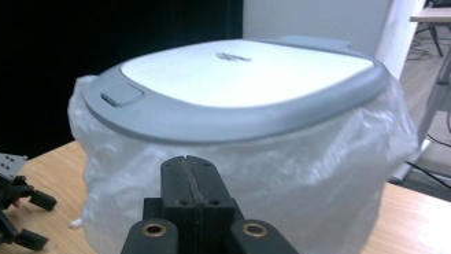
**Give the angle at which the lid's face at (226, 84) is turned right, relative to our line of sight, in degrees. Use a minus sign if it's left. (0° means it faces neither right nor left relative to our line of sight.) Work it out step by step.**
Normal (right, down, forward): [0.00, -0.89, -0.46]
Result: -2

